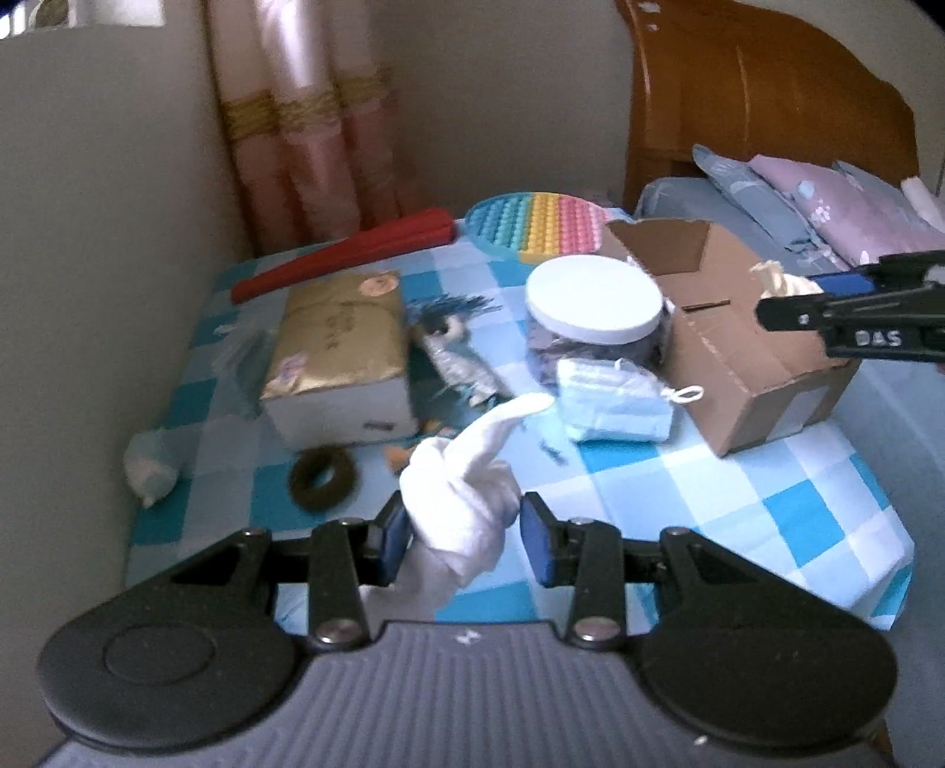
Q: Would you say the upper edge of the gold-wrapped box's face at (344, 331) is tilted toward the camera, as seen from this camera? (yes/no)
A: No.
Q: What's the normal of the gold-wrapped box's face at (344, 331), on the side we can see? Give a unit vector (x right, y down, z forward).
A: [-0.03, -0.71, -0.70]
